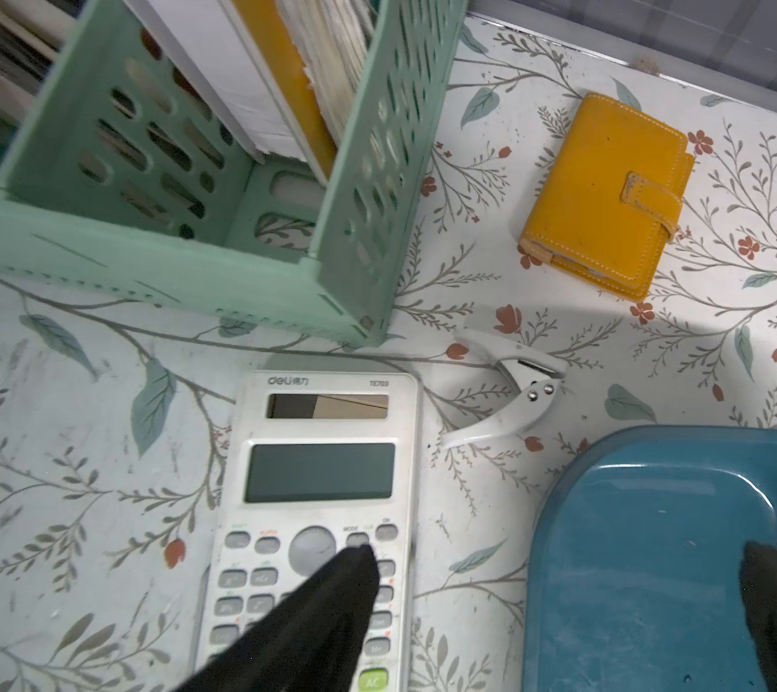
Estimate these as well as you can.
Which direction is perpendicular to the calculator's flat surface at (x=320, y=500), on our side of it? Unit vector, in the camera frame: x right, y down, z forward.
x=-0.20, y=-0.23, z=-0.95

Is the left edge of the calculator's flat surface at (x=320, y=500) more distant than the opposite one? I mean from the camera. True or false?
True.

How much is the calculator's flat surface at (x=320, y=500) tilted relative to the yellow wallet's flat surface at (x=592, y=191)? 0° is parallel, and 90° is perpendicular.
2 degrees.

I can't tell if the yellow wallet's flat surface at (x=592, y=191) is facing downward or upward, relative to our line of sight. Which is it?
Upward.

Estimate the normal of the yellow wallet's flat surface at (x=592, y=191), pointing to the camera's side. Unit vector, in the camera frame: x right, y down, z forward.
x=-0.24, y=-0.22, z=-0.95

